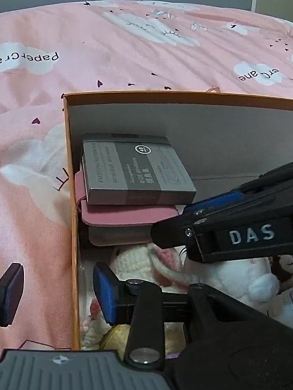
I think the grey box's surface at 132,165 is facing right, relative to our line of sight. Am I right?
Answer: yes
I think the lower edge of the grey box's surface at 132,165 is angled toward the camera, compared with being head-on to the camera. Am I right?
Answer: yes
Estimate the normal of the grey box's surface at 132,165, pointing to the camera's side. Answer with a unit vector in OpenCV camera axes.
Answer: x=0.20, y=-0.75, z=-0.63
